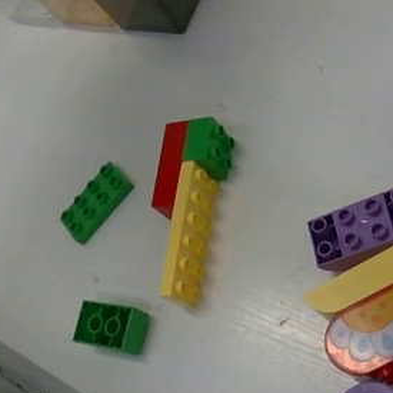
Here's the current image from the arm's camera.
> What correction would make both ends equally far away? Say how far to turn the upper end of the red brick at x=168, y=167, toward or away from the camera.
Turn it 24° toward the camera
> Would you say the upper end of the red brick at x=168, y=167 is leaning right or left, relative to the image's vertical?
Right
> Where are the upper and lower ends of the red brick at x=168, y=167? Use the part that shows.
x=177, y=118 and x=160, y=215
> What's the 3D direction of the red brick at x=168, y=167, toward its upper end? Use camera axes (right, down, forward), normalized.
(0.16, -0.91, 0.37)
